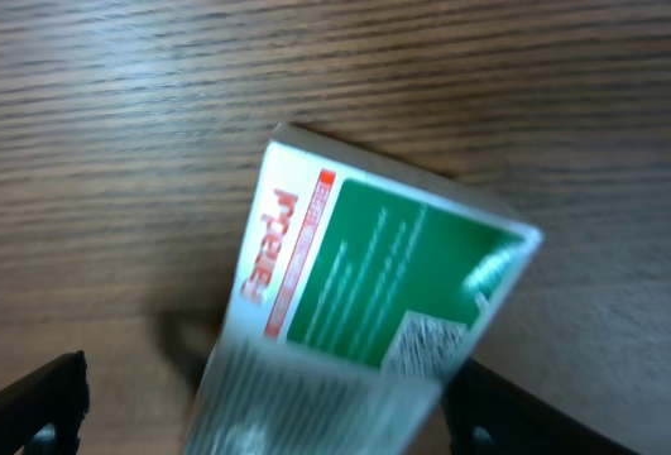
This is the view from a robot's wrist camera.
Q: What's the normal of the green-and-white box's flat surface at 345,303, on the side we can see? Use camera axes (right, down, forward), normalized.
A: x=0.02, y=0.28, z=-0.96
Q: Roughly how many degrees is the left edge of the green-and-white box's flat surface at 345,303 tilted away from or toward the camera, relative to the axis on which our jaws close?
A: 7 degrees away
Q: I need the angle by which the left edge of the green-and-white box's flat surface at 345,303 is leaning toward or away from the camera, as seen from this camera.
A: 3 degrees toward
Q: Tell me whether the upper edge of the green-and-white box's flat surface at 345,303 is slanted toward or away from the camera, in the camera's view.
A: Toward
